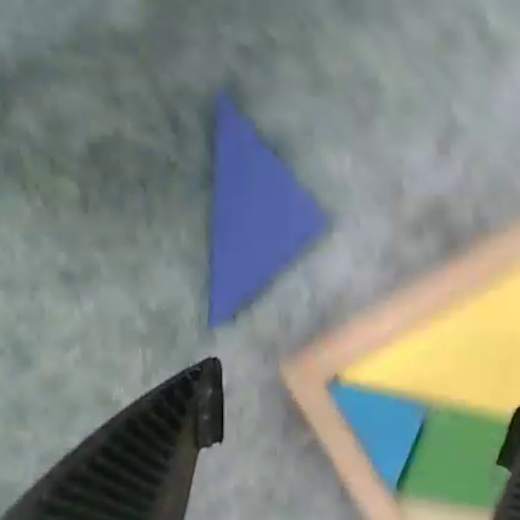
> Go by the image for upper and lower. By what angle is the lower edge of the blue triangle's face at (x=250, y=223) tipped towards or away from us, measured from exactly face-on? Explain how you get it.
Normal (right, down, forward): x=0.08, y=0.19, z=-0.98
Result: Away by 7 degrees
